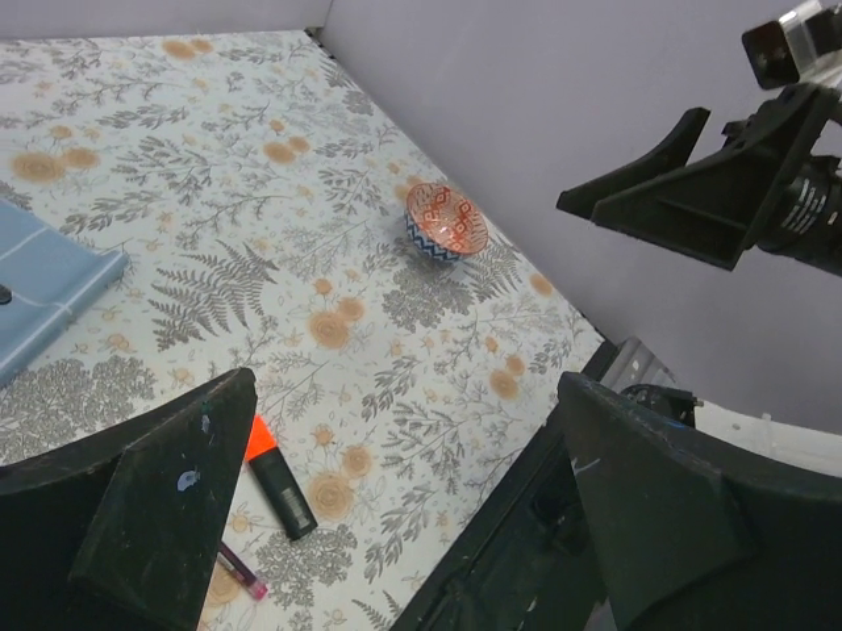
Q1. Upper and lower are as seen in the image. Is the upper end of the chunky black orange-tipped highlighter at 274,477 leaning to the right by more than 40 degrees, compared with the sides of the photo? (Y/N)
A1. N

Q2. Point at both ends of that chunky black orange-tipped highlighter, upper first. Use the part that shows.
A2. 248,419 and 302,536

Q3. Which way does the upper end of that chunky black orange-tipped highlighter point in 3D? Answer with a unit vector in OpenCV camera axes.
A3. [-0.49, -0.83, 0.26]

